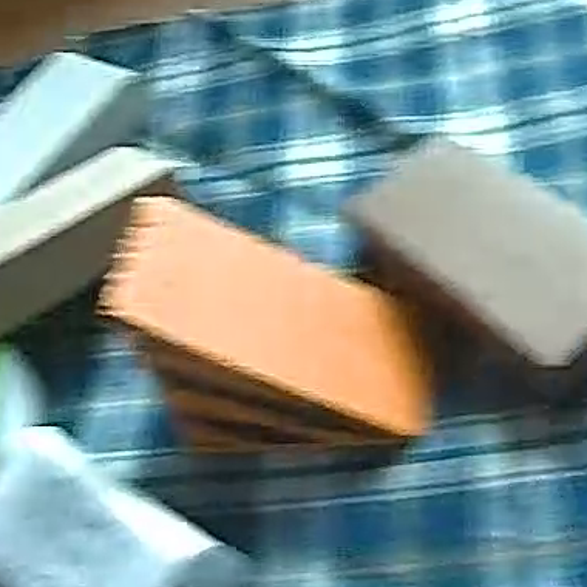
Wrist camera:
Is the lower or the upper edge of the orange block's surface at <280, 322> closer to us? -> Lower.
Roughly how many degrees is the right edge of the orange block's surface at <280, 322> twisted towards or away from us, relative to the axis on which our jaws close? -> 25 degrees away.
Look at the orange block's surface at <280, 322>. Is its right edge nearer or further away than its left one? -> Further away.
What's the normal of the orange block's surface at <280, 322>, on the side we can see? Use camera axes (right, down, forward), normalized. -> (0.44, -0.53, -0.72)
